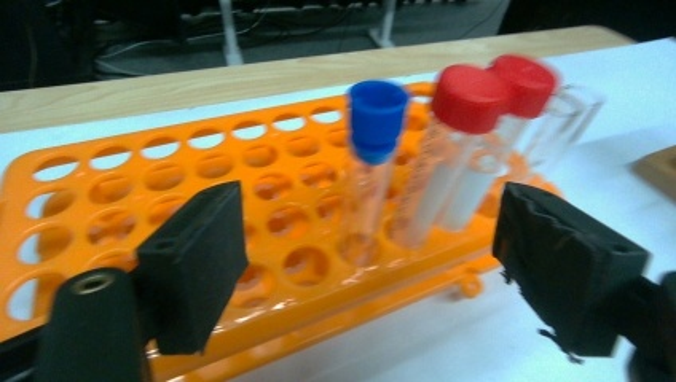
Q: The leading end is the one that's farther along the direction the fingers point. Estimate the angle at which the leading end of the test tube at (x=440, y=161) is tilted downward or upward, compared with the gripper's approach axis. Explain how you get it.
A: Ends: lower (x=400, y=244); upper (x=484, y=70)
Axis, upper to lower (right, down, forward): x=-0.11, y=0.63, z=0.77
Fingers: x=0.00, y=-0.30, z=0.95
Result: 56° down
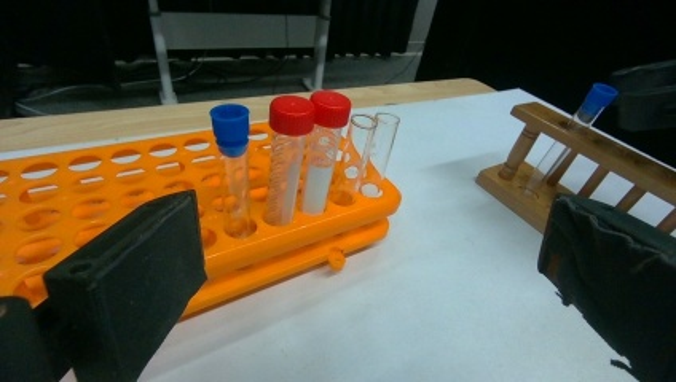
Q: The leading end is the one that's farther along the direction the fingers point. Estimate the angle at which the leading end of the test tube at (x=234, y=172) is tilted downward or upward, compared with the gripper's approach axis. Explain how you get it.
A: Ends: lower (x=238, y=238); upper (x=230, y=104)
Axis, upper to lower (right, down, forward): x=-0.16, y=0.71, z=0.68
Fingers: x=0.00, y=-0.30, z=0.95
Result: 64° down
